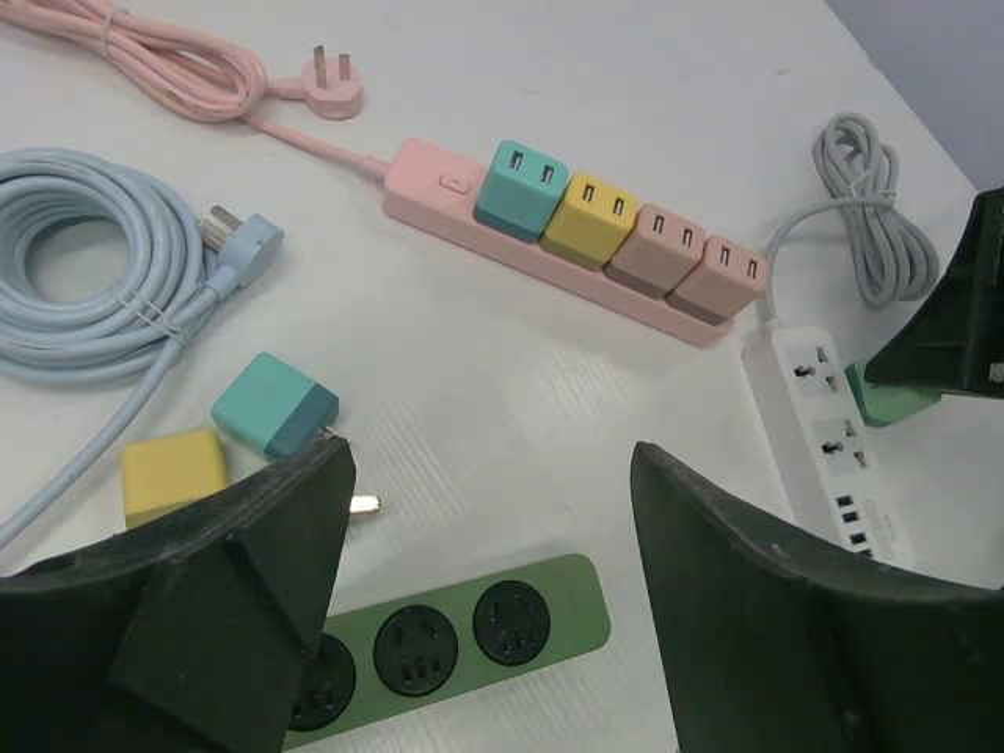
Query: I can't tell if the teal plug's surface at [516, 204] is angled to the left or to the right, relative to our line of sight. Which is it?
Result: Left
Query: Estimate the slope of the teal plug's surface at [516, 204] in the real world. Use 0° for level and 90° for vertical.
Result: 89 degrees
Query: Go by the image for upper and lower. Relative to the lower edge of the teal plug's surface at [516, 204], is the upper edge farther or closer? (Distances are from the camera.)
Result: Closer
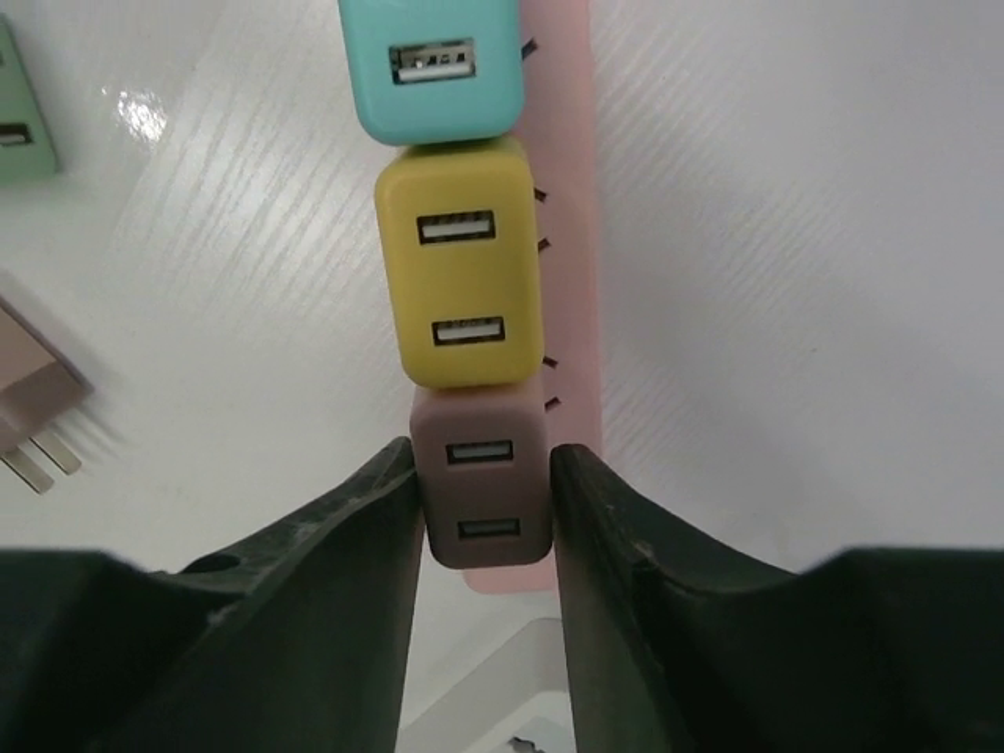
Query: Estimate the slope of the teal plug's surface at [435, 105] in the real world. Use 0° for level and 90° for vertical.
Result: 1 degree
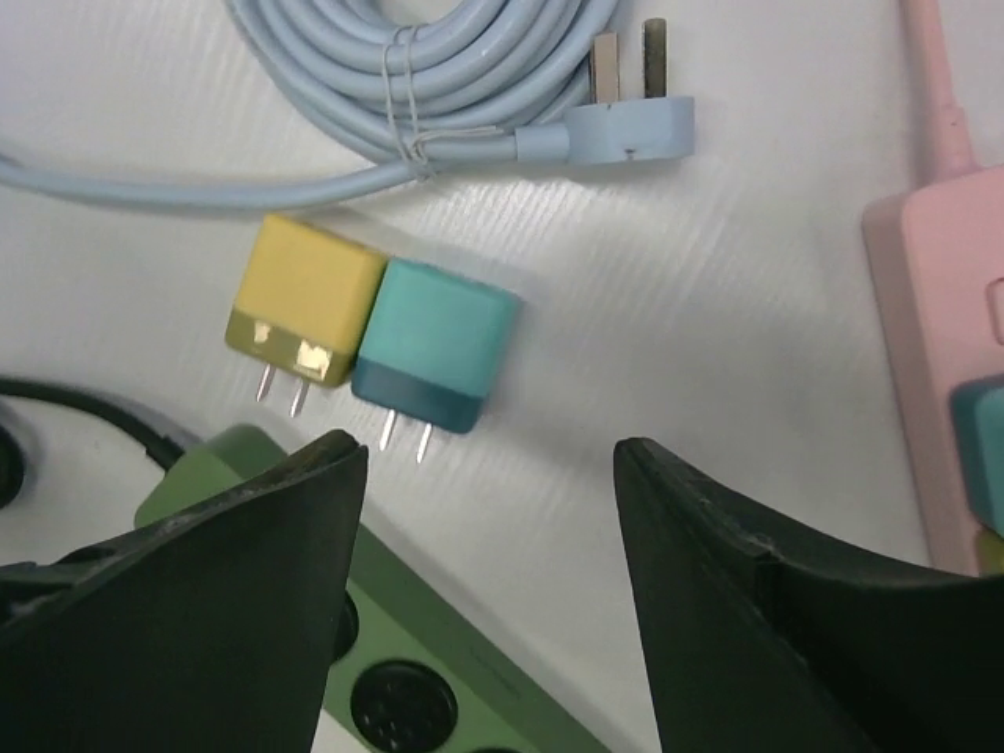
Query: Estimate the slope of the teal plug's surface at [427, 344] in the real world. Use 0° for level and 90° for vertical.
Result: 3 degrees
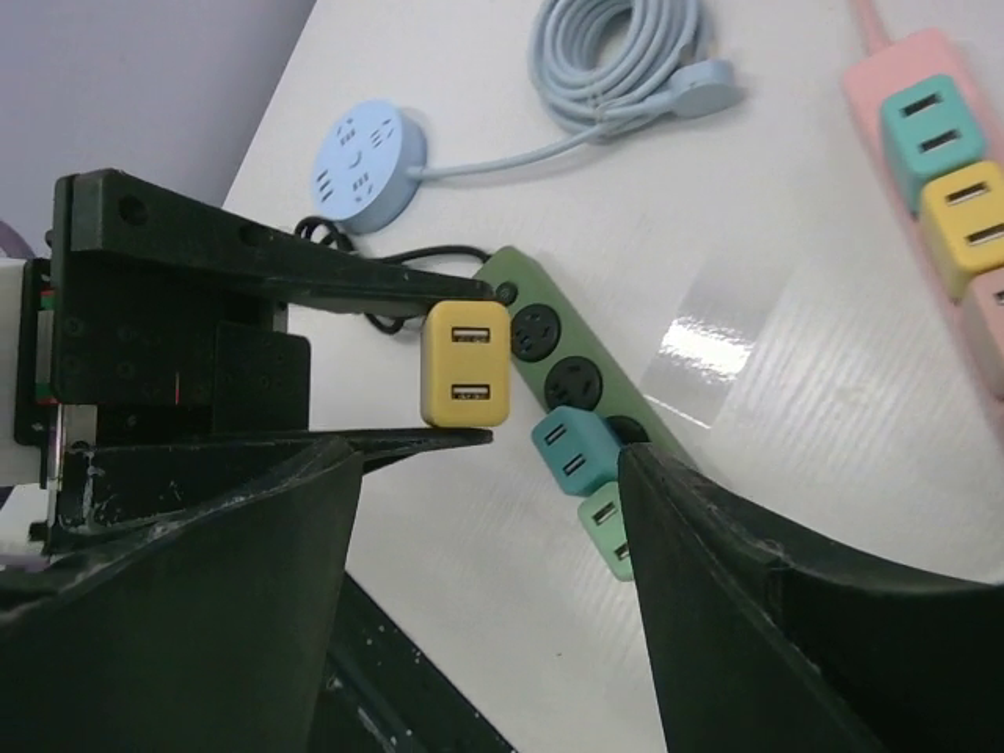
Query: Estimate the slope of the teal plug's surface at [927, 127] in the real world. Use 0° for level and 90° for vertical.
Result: 2 degrees
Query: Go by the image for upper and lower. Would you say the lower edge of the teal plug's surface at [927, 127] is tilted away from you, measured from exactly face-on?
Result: No
